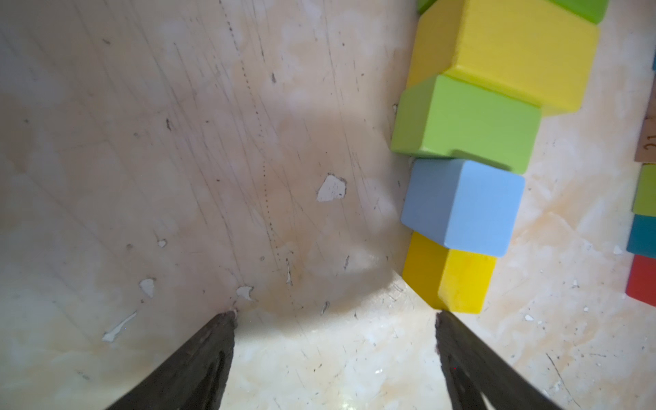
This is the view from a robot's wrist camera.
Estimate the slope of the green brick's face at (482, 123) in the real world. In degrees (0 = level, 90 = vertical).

2°

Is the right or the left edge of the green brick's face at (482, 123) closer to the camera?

Left

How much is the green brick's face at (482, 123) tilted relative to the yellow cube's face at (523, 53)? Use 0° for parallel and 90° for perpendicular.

1°

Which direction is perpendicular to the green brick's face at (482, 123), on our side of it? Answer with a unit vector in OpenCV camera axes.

(0.21, 0.18, -0.96)

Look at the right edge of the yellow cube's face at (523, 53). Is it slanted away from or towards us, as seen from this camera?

Away

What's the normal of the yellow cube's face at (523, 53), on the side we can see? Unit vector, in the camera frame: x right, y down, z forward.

(0.23, 0.18, -0.96)

